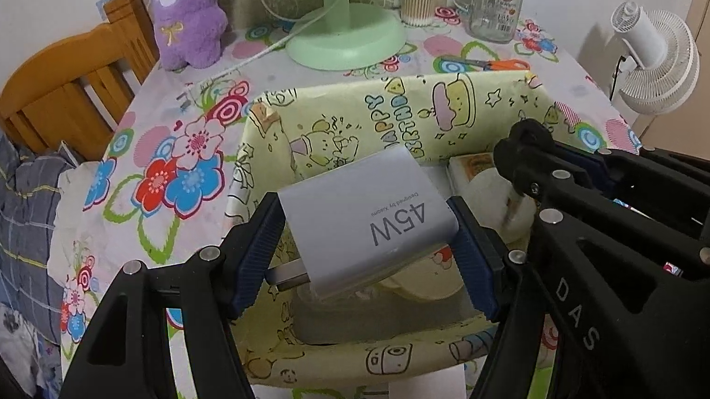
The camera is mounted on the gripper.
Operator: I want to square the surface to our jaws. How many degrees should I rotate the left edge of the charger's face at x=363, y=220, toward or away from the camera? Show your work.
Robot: Normal (right, down, forward): x=-0.01, y=-0.42, z=-0.91
Line between the fingertips: x=1.00, y=0.01, z=-0.01
Result: 0 degrees
